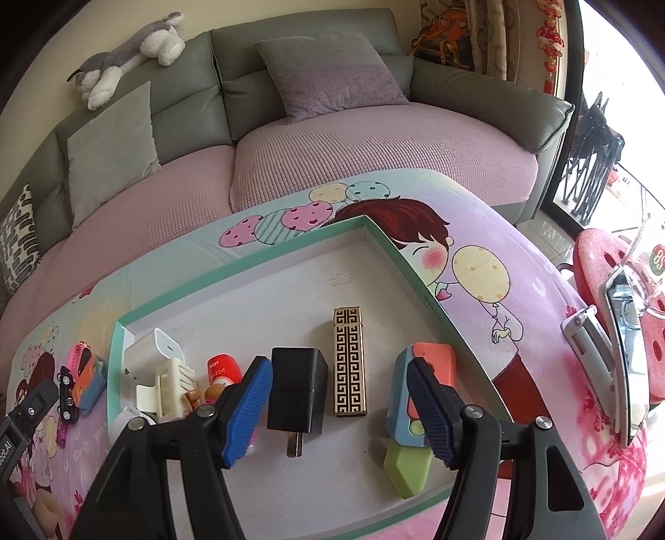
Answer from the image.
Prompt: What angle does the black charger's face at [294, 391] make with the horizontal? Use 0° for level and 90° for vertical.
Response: 7°

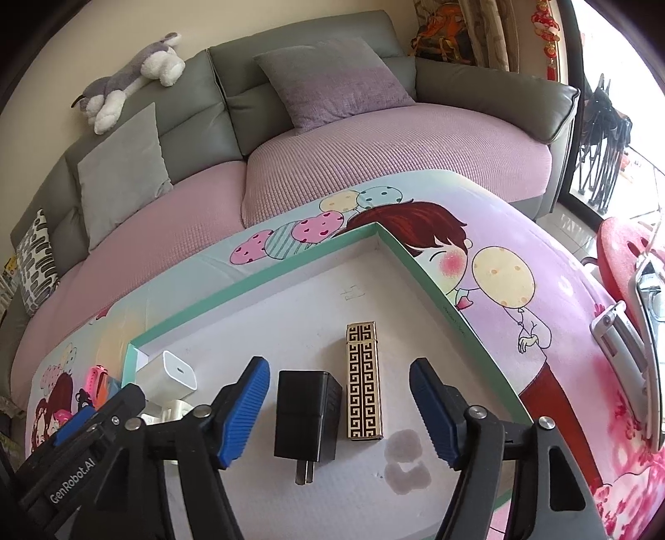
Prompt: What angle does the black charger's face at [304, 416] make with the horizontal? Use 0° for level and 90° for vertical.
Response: 8°

